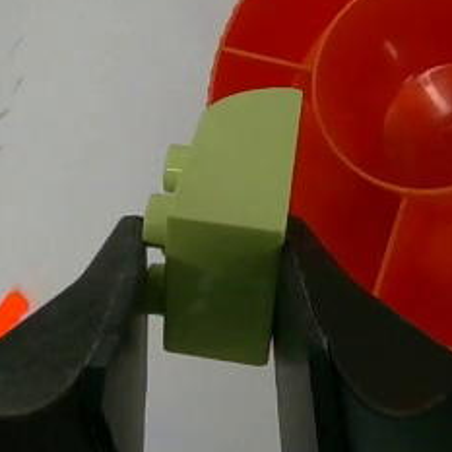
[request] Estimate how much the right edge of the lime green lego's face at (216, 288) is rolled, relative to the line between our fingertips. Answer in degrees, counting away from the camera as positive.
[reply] -7
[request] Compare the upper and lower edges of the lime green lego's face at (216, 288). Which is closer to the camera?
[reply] Upper
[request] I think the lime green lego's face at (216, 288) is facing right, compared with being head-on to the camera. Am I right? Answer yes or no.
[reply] No
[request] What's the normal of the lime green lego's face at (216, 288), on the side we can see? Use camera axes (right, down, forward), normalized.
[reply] (-0.11, 0.56, -0.82)
